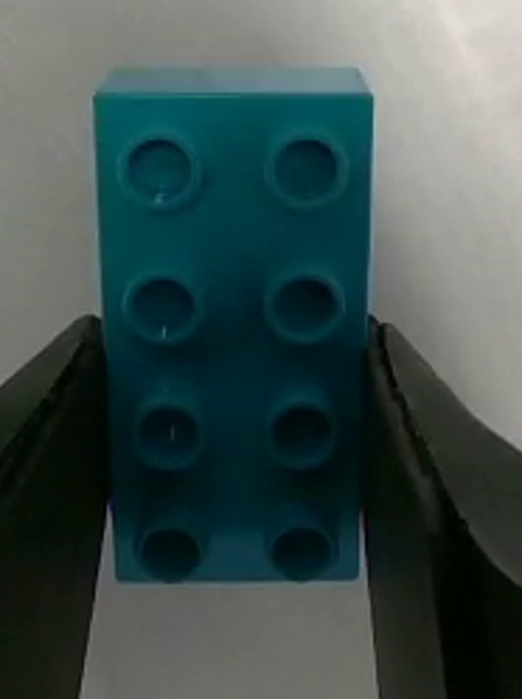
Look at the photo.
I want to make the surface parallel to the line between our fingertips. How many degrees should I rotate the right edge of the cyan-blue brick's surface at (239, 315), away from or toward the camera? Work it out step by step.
Normal (right, down, forward): [0.00, 0.37, -0.93]
Line between the fingertips: [1.00, 0.01, -0.02]
Result: Turn it toward the camera by 2°

